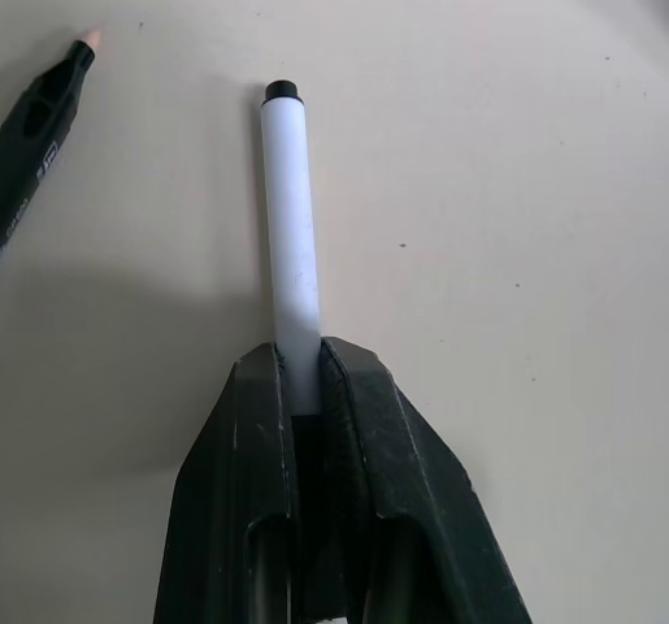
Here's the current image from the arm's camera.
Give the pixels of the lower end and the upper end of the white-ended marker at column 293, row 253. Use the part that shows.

column 305, row 415 and column 281, row 80

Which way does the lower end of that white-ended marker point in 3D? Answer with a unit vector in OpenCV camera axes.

x=0.08, y=0.98, z=-0.18

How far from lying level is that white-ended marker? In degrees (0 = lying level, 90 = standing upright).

2°

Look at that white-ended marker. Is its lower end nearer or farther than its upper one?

nearer

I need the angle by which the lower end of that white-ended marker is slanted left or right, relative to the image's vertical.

4° right

